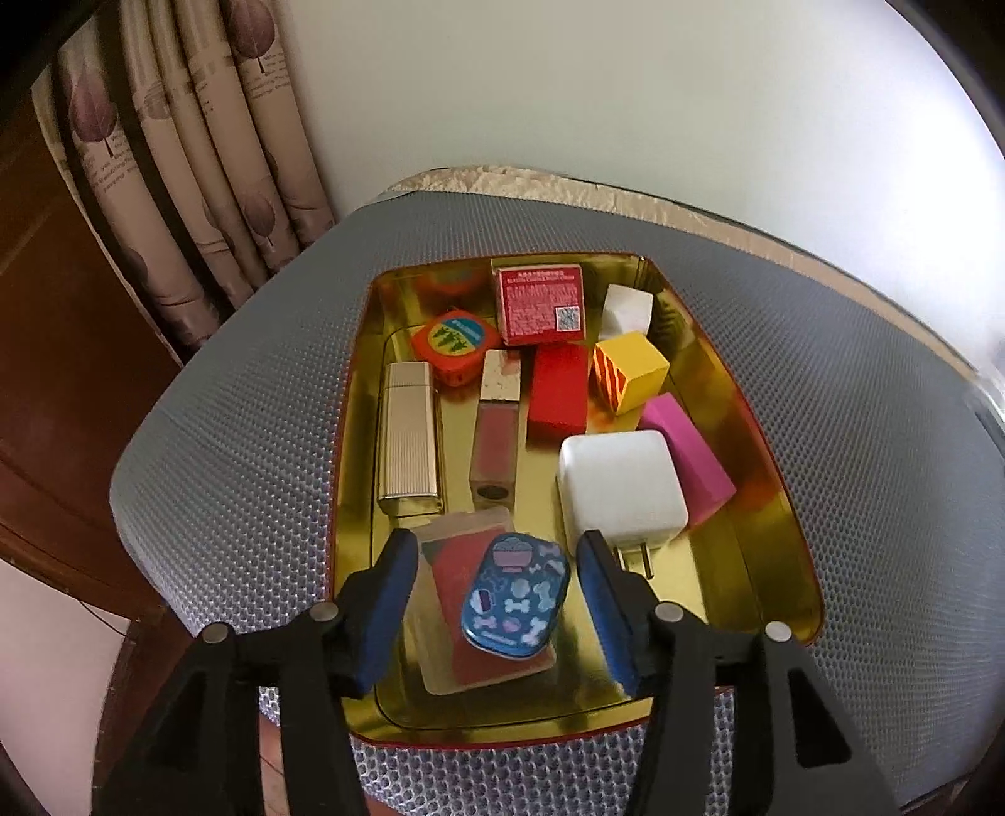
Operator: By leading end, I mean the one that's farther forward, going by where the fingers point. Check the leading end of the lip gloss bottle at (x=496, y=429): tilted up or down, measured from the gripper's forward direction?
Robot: up
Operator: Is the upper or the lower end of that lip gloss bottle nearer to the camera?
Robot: the lower end
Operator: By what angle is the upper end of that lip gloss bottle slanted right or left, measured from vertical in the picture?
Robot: 4 degrees right
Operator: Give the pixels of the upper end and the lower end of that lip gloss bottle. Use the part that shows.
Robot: (x=502, y=349) and (x=490, y=509)
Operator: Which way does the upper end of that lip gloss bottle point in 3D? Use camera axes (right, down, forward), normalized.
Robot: (0.06, -0.84, 0.54)
